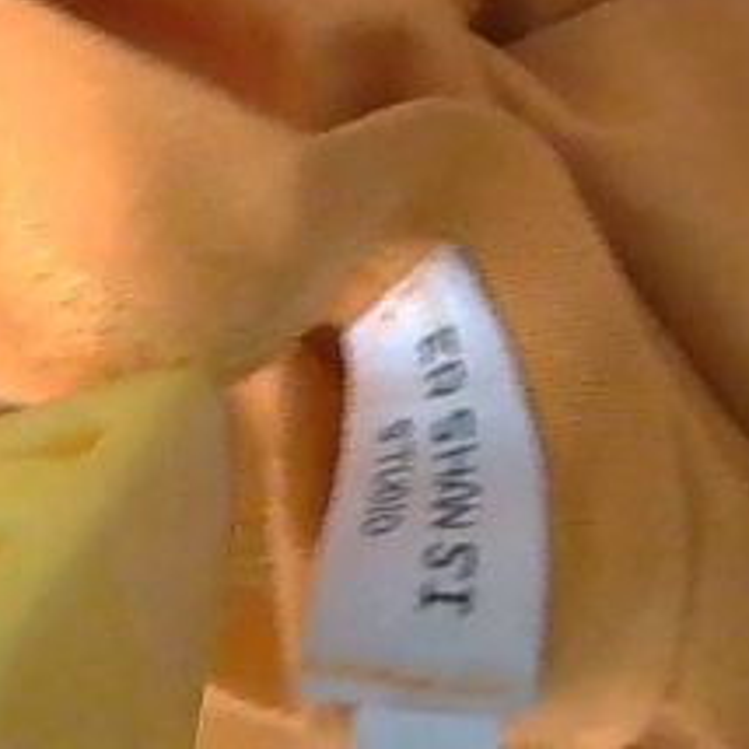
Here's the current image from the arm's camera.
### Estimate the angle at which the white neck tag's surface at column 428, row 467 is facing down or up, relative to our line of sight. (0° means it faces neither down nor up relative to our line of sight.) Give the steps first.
Normal (right, down, forward): x=-0.04, y=0.14, z=-0.99
Result: 11 deg down

